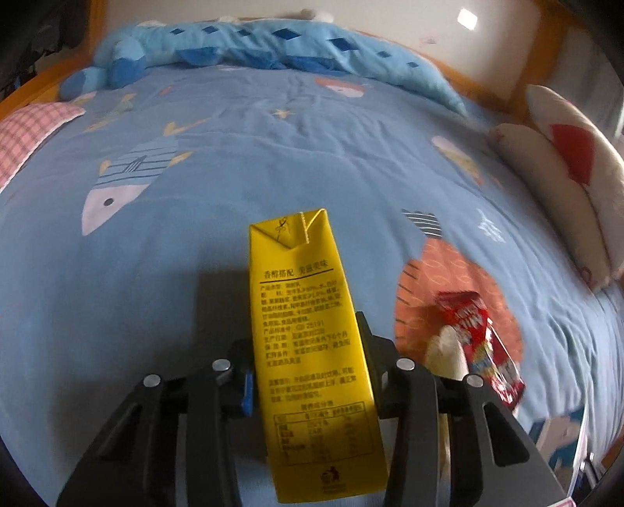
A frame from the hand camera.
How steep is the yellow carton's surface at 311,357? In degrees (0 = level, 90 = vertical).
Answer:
14°.
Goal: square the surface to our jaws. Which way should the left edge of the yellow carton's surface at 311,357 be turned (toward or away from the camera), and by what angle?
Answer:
Turn it 4° toward the camera.
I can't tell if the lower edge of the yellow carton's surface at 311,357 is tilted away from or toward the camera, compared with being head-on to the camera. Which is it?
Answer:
Toward.
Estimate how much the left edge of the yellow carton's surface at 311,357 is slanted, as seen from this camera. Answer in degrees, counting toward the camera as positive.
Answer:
-4
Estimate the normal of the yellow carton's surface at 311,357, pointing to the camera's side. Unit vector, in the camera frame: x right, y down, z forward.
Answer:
x=-0.06, y=-0.55, z=-0.83
